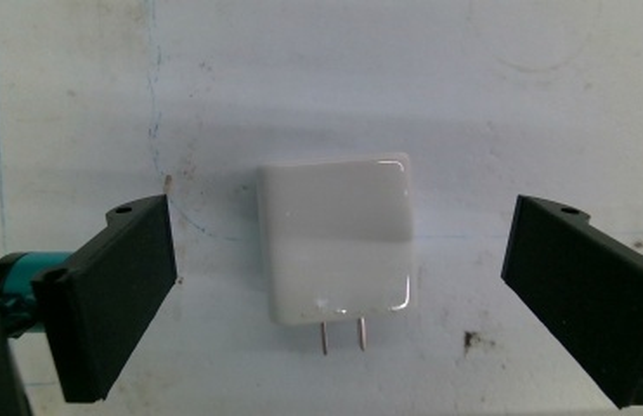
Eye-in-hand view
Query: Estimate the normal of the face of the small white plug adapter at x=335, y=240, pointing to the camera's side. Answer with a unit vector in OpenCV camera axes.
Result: x=0.06, y=0.06, z=-1.00
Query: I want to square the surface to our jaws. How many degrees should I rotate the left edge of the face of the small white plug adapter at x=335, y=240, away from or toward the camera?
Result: turn it away from the camera by 1 degree
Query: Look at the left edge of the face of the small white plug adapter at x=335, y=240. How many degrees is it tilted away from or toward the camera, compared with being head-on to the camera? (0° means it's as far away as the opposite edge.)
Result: toward by 6 degrees
